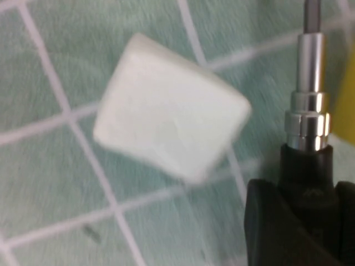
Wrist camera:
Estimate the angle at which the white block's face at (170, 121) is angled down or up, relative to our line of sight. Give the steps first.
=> Normal (right, down, forward): [0.02, 0.23, -0.97]
Result: 11° down
